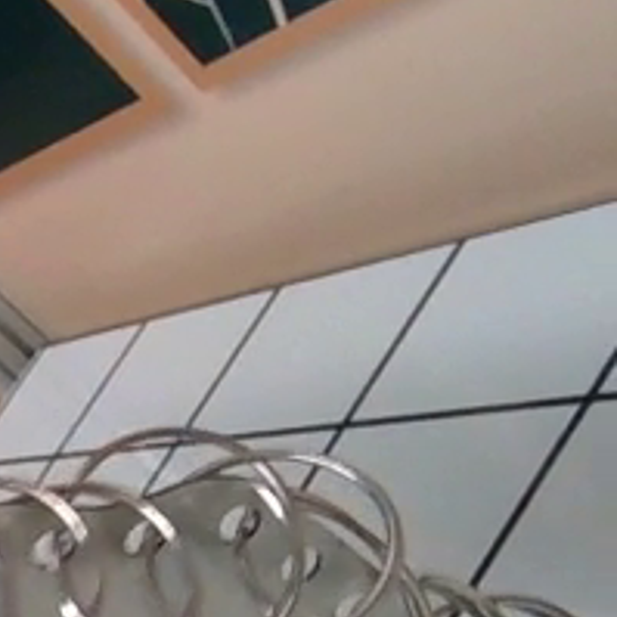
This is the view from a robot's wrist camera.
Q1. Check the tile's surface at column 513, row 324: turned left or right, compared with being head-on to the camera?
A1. left

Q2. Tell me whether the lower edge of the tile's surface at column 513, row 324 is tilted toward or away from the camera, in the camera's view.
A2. toward

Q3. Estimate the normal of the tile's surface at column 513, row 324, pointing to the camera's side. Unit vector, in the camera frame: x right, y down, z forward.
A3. x=-0.60, y=-0.66, z=-0.46

